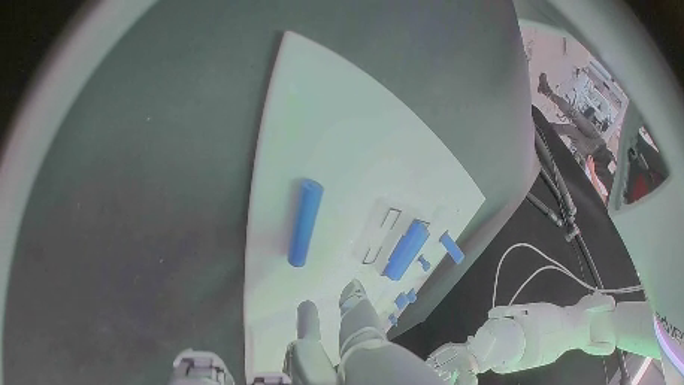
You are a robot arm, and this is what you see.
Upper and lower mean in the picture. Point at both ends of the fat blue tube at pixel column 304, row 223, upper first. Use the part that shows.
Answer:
column 314, row 181 and column 295, row 266
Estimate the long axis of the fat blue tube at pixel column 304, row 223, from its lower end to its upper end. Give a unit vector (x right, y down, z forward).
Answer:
[0.35, -0.89, -0.29]
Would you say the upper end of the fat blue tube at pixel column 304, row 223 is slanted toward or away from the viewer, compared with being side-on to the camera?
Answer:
toward
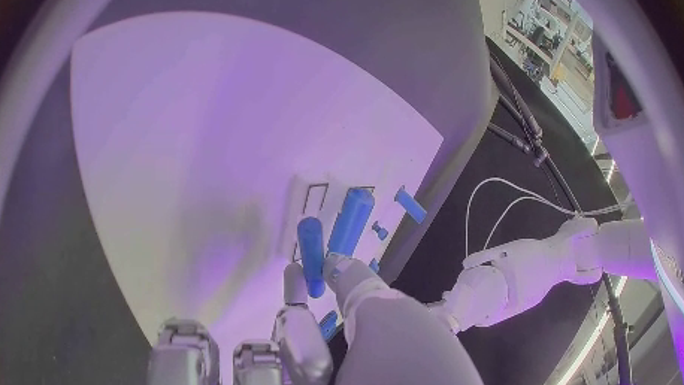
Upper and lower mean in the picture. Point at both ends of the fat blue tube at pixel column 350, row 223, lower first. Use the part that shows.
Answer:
column 333, row 255 and column 368, row 190
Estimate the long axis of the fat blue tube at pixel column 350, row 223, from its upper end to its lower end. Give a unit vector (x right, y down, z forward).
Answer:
[-0.51, 0.83, 0.25]
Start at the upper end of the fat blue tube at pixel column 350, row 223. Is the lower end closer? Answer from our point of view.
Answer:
no
